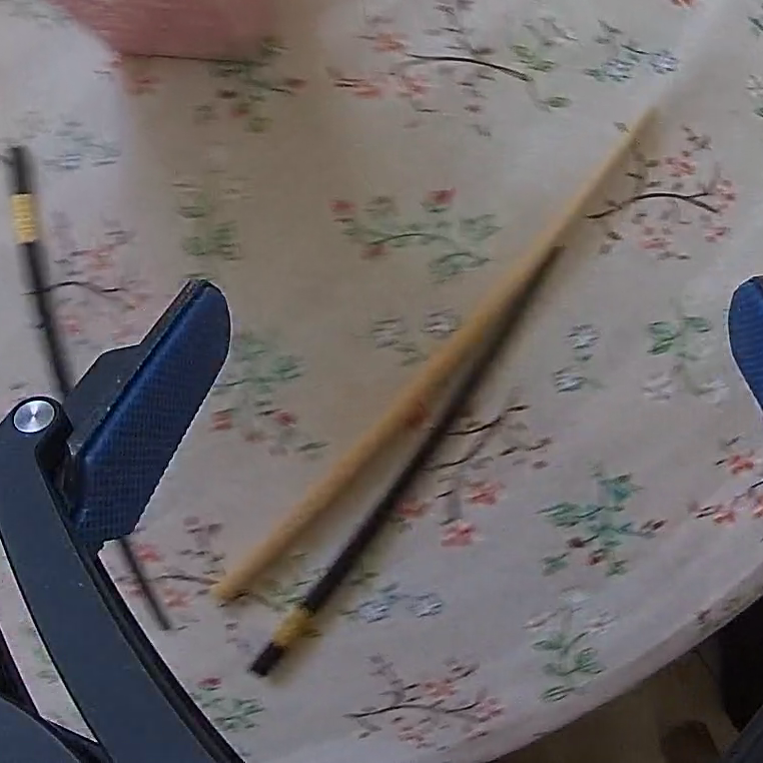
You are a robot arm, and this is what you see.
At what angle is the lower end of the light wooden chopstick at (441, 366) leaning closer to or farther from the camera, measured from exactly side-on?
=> 5° farther from the camera.
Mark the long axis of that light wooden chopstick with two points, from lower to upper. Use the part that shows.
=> (218, 598) and (648, 110)
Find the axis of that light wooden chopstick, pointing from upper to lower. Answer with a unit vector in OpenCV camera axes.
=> (-0.65, 0.75, 0.15)
